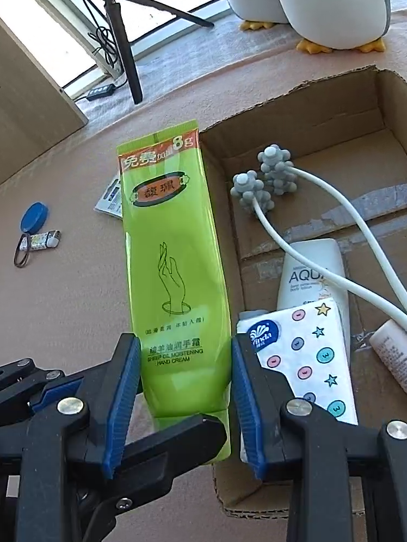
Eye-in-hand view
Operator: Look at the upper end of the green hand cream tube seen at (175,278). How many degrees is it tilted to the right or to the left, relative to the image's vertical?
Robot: 7° left
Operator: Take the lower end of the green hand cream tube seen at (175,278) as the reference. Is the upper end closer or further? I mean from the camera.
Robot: Further
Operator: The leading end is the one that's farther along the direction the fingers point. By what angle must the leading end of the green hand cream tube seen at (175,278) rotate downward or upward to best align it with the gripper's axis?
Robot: Turn it 51° down
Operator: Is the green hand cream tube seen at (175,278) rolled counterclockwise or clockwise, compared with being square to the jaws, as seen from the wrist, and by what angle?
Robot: 9° CCW
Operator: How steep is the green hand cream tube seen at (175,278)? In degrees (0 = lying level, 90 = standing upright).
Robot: 8°
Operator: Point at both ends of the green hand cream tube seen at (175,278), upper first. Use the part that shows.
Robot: (157,123) and (194,432)
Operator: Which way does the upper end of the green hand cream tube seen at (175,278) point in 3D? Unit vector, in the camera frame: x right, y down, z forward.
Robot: [-0.14, -0.92, 0.35]
